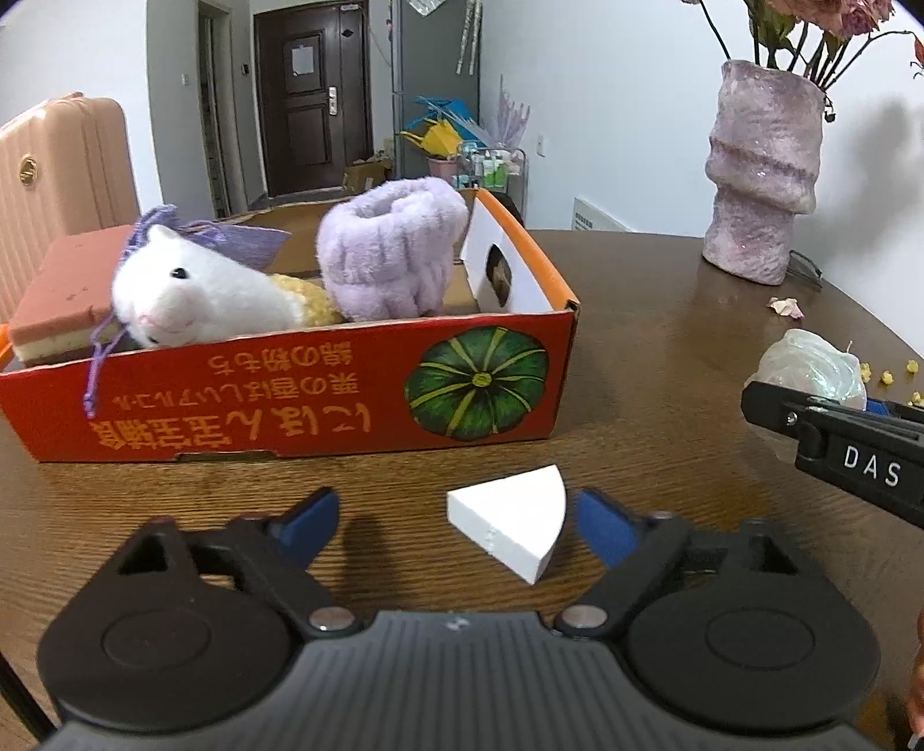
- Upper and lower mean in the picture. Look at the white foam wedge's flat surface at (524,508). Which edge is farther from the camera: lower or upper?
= the upper edge
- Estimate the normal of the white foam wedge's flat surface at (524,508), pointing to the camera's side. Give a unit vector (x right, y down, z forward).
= [-0.02, -0.78, -0.62]
